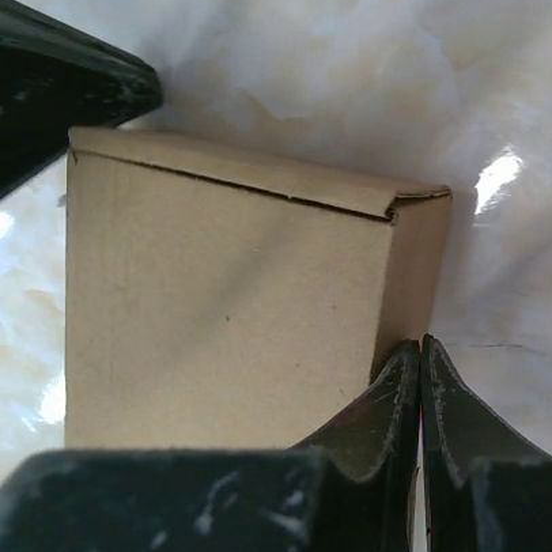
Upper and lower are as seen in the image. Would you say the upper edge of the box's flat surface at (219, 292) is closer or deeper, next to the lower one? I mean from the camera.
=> closer
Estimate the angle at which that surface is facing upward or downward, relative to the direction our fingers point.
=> 36° upward
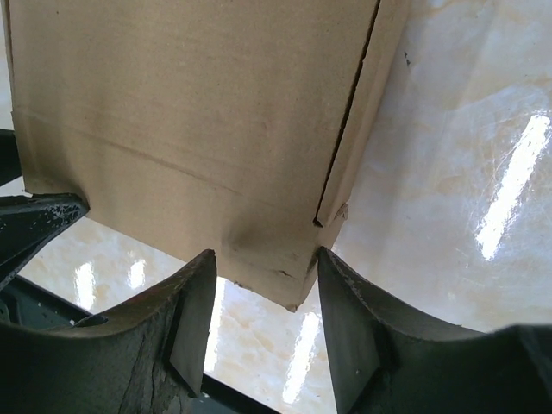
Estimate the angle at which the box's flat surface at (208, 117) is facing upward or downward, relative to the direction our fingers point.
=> 29° upward
